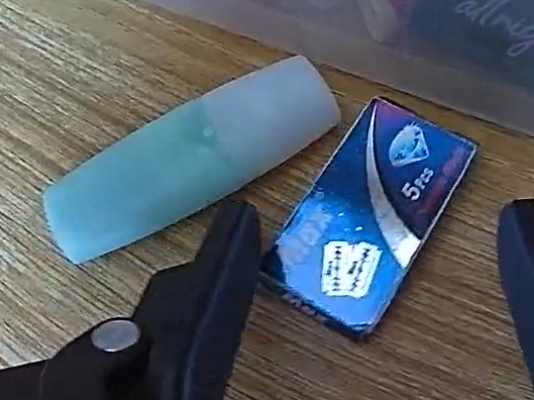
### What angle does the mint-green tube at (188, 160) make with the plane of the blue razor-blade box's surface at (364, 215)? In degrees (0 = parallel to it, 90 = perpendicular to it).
6°

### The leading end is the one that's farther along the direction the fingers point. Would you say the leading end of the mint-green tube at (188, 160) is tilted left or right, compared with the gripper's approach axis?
Right

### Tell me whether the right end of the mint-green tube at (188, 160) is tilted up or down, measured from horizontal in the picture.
Up

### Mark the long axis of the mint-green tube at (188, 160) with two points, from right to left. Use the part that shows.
(326, 82) and (51, 238)

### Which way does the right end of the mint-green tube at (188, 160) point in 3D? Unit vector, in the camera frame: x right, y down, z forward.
x=0.85, y=-0.51, z=0.14

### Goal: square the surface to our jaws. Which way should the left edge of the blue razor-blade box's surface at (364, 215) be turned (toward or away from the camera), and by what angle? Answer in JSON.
{"turn": "toward", "degrees": 1}

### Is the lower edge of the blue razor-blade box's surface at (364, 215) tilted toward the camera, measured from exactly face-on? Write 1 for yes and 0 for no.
1

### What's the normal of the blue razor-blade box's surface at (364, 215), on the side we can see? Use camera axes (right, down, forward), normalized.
x=-0.17, y=-0.33, z=-0.93

